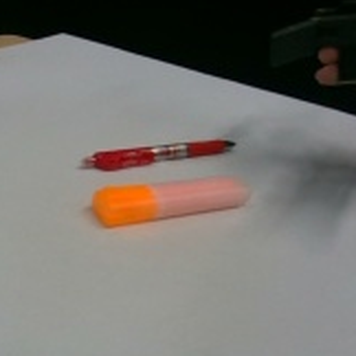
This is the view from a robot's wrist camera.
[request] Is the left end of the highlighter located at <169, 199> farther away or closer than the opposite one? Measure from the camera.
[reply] Closer
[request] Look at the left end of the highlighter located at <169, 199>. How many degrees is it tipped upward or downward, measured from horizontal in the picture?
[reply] 7° down
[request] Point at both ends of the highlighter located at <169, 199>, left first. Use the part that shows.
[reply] <93, 209> and <249, 188>
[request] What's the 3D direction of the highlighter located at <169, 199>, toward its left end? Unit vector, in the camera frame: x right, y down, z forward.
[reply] x=-0.81, y=0.08, z=-0.58
